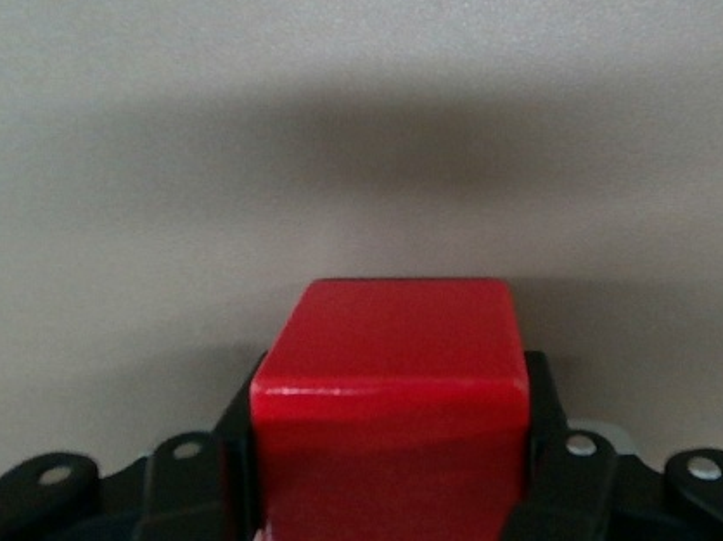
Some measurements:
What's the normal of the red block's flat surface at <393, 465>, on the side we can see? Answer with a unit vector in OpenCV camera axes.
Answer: (-0.10, 0.42, -0.90)
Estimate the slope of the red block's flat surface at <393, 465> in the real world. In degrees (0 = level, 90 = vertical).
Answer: 4 degrees
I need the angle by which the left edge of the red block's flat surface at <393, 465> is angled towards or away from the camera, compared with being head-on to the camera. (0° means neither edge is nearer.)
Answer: Away from the camera by 4 degrees
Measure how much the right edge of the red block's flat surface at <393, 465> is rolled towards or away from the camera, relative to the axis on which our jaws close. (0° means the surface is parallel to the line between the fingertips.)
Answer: Away from the camera by 1 degree
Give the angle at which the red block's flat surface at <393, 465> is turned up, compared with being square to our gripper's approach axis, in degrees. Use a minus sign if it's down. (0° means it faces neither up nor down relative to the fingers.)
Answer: -8
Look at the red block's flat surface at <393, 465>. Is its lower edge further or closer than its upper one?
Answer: Further
